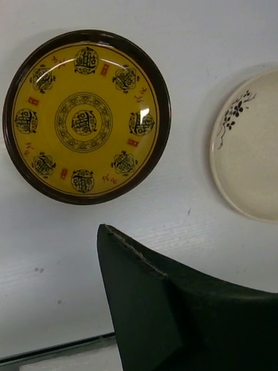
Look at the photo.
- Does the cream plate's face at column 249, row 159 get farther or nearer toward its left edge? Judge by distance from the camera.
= Nearer.
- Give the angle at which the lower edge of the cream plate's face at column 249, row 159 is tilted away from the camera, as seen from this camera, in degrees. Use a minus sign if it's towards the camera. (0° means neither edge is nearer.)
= 1
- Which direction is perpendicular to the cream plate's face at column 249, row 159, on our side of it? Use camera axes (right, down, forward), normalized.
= x=0.44, y=0.07, z=-0.90
